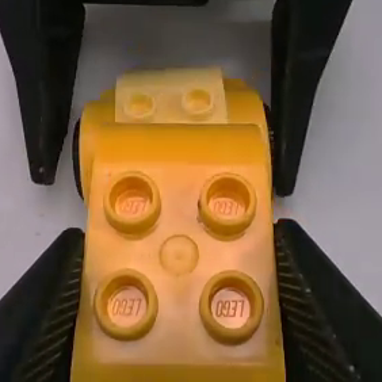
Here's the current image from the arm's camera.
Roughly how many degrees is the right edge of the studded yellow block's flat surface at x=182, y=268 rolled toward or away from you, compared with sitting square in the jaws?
0 deg
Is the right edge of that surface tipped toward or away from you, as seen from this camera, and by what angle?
Away by 1 deg
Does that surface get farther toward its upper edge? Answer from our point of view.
Yes
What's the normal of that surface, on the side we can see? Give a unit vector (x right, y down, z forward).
(0.02, -0.37, -0.93)
